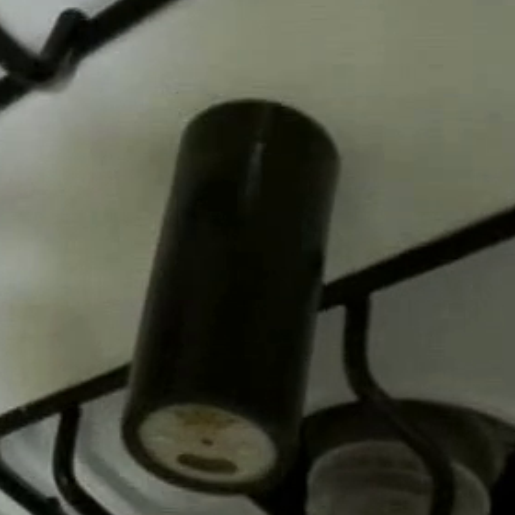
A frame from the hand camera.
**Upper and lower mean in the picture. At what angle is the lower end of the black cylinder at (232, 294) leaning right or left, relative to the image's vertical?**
Left by 10 degrees.

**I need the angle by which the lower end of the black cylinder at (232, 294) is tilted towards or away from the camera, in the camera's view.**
Towards the camera by 37 degrees.

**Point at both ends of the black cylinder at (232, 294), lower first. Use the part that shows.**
(199, 490) and (264, 101)

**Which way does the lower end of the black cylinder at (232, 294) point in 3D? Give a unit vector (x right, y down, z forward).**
[-0.12, 0.77, -0.62]

